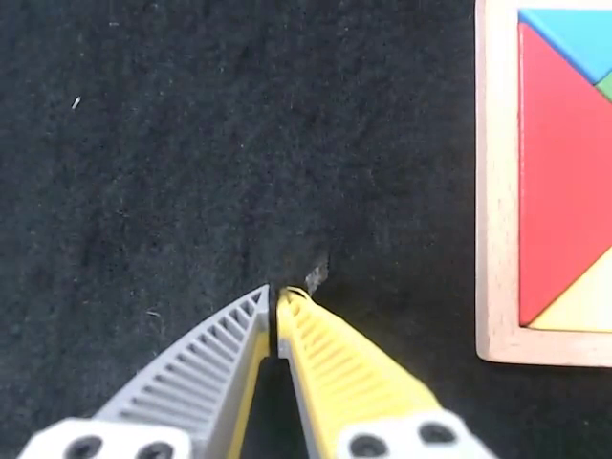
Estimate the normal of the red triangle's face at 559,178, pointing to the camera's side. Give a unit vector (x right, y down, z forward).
[-0.02, -0.10, -0.99]
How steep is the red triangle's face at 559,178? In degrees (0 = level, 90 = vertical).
0 degrees
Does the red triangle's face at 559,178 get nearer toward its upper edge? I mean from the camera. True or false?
false
